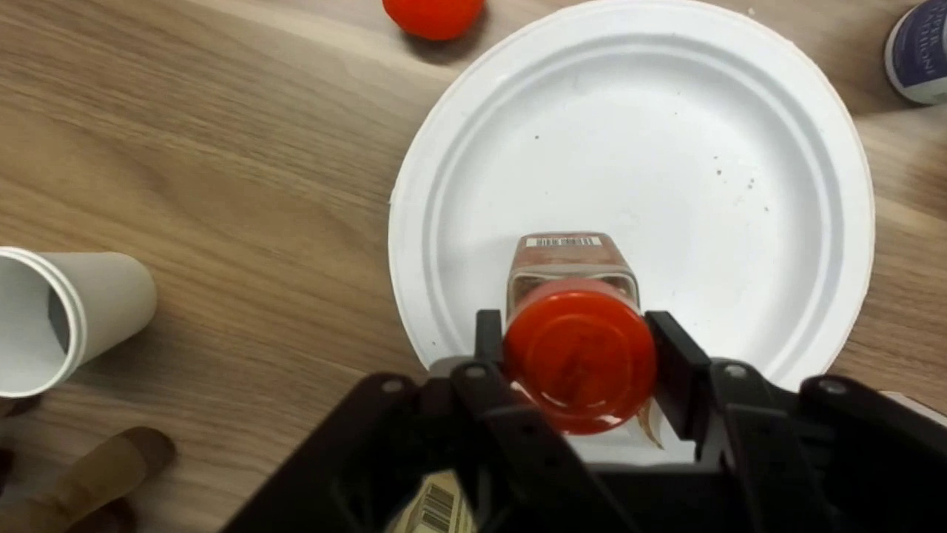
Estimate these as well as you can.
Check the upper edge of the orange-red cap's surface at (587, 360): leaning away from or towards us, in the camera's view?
Towards
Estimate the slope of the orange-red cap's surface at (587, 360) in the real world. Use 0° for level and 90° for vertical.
2°
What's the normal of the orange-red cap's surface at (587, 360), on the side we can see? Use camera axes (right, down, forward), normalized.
(-0.09, 0.12, -0.99)
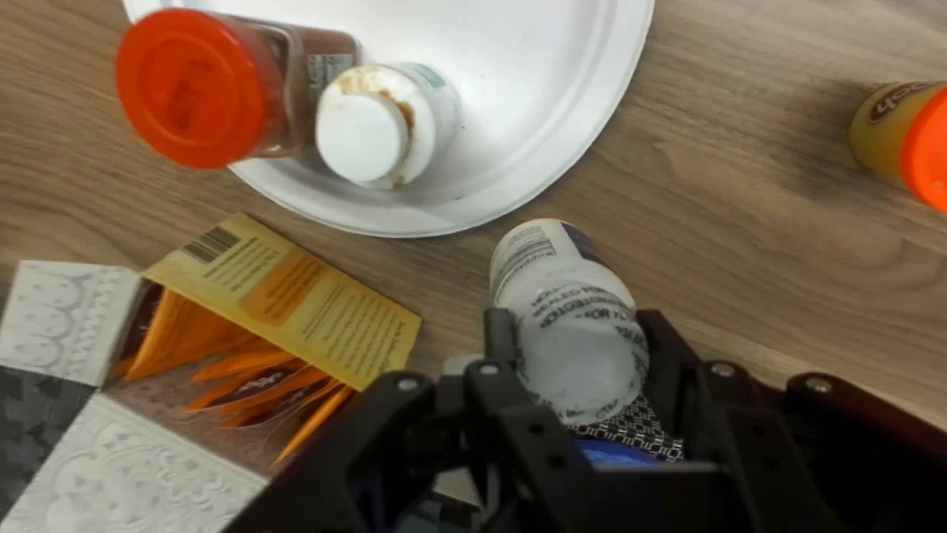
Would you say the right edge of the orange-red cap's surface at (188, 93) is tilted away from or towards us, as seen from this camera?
Towards
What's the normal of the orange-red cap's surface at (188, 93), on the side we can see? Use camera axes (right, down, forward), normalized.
(-0.08, 0.37, -0.92)
